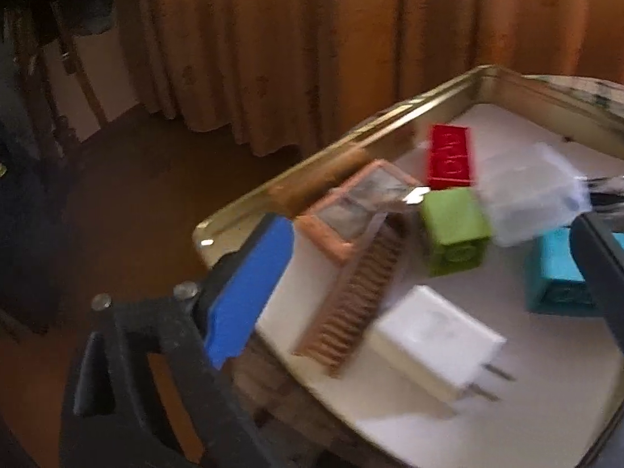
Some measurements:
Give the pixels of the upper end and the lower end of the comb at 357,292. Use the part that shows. 397,214 and 316,369
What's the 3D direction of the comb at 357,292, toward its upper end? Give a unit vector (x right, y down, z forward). (0.52, -0.76, 0.38)
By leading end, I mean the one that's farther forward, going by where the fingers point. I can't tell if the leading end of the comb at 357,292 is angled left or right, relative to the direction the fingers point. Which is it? Right
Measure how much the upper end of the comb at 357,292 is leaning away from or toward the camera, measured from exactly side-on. 19 degrees away
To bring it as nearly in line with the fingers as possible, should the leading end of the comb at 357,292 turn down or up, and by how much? Turn it 22 degrees down
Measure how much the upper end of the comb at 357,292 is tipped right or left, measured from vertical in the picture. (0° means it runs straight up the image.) 27 degrees right
